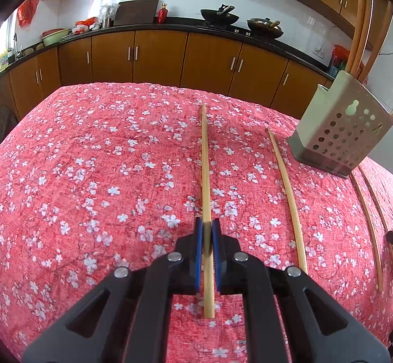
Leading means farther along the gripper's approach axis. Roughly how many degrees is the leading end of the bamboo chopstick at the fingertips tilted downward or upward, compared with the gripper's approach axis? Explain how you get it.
Ends: upper [203, 103]; lower [209, 318]
Axis, lower to upper (right, down, forward): [0.01, -0.77, 0.64]
Fingers: [0.05, -0.26, 0.96]
Result: up by 35 deg
